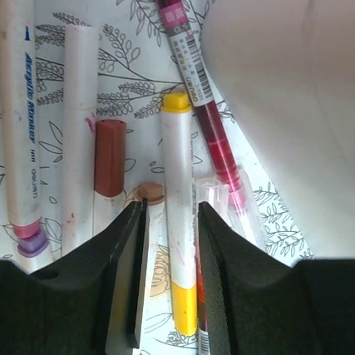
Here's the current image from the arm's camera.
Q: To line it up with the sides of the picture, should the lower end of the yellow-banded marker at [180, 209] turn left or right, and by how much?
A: Turn it left by 2 degrees.
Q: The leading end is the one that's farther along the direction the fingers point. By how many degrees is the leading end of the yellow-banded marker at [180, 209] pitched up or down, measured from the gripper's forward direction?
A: Up by 60 degrees.
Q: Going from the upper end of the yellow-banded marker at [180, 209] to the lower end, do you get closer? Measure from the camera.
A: No.
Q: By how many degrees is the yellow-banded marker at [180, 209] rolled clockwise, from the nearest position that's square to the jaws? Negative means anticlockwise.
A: -3
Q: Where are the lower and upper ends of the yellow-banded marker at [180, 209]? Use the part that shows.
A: [185, 335] and [175, 93]
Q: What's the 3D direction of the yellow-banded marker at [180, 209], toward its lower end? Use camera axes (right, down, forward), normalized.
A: x=0.04, y=0.92, z=0.38
